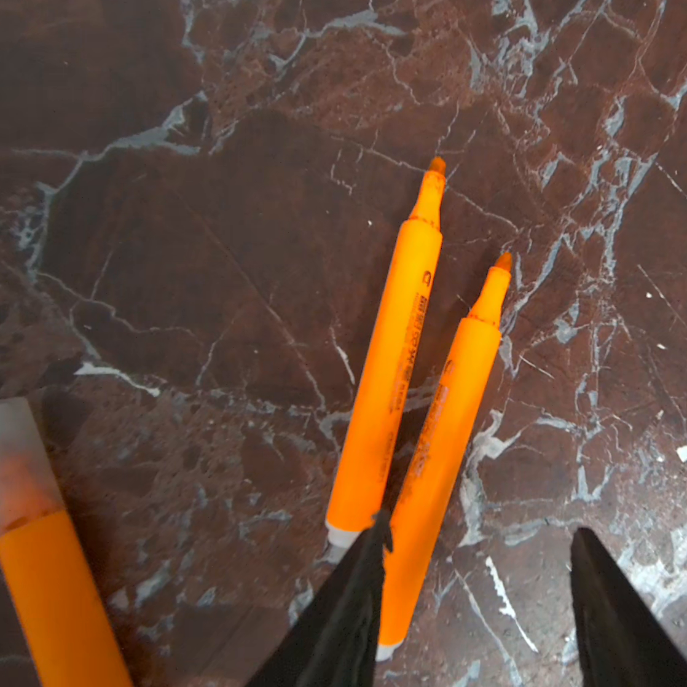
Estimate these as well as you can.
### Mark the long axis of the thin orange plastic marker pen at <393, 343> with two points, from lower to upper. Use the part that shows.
<343, 549> and <438, 157>

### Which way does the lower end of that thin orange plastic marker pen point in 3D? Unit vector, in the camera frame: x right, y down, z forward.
[-0.25, 0.97, -0.05]

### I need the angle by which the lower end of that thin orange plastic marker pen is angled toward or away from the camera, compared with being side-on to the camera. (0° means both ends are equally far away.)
5 degrees toward

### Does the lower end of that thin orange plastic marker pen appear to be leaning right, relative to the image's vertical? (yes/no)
No

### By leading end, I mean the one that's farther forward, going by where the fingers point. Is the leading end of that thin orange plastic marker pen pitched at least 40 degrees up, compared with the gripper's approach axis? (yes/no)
Yes

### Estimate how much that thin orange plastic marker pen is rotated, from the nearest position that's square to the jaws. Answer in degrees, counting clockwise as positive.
16

